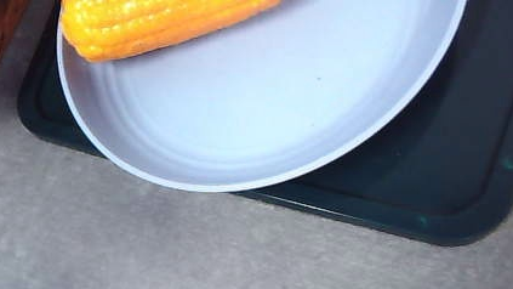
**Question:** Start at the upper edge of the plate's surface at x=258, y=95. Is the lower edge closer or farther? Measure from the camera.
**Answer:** Closer.

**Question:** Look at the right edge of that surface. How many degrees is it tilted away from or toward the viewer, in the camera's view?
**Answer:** Toward the viewer by 14°.

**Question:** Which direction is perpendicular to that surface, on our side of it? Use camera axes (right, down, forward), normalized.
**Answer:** [-0.22, -0.41, -0.89]

